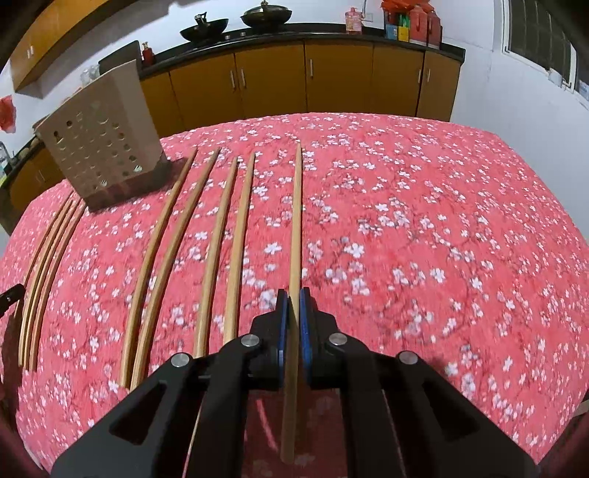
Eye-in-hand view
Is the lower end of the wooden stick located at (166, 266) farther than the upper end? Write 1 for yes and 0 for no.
0
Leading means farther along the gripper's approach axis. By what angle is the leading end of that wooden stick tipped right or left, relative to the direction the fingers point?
1 degree right
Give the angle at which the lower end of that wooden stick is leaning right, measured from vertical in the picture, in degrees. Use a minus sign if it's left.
-19
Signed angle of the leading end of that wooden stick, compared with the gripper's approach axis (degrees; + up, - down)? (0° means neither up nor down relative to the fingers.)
37
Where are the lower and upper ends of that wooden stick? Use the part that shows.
(137, 392) and (220, 148)
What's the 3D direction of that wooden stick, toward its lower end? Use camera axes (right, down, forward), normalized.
(-0.02, 0.78, -0.62)
